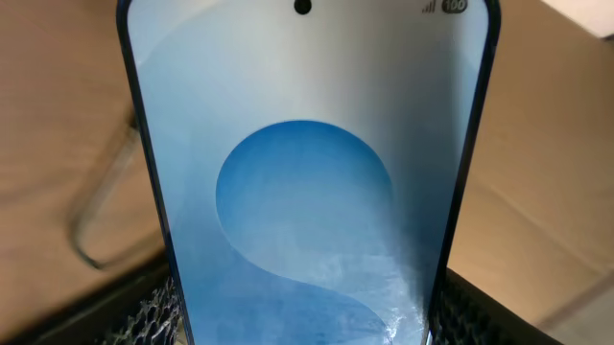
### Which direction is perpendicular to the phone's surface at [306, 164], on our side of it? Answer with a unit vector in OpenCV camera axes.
x=-0.05, y=0.35, z=-0.93

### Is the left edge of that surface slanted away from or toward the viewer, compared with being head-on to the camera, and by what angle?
3° away

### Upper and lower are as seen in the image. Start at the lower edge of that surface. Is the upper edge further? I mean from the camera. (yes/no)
No

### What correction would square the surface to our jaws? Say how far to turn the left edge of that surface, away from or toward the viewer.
Turn it 2° toward the viewer

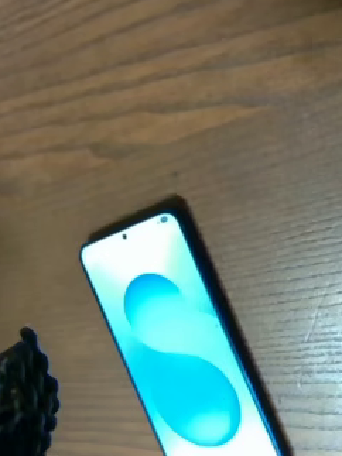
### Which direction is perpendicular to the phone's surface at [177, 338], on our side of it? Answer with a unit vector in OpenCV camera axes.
x=-0.54, y=0.22, z=-0.81

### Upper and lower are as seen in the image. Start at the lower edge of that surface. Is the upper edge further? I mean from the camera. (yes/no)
No

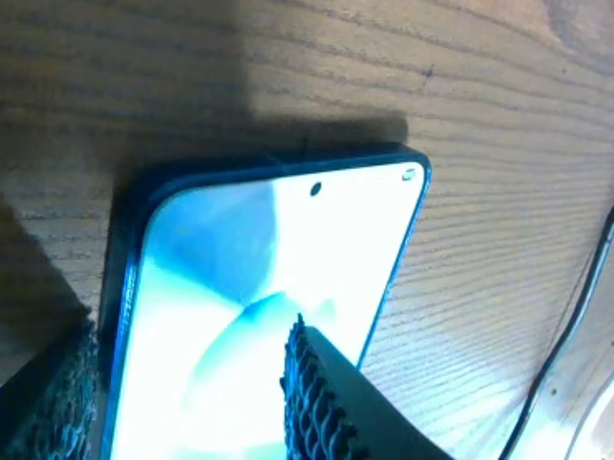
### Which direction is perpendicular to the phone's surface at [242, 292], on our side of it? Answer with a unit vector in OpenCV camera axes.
x=0.66, y=0.48, z=-0.58

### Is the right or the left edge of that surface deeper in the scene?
Right

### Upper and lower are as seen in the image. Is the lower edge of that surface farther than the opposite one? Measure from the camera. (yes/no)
Yes

